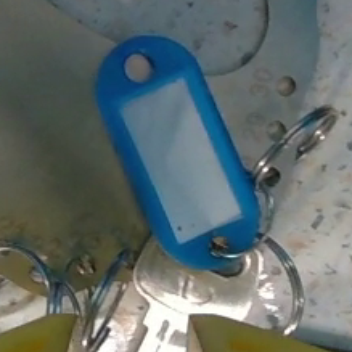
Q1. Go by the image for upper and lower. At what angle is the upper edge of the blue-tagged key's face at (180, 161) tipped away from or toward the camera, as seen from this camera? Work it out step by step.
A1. Normal (right, down, forward): x=0.06, y=0.10, z=-0.99
Result: toward the camera by 4°

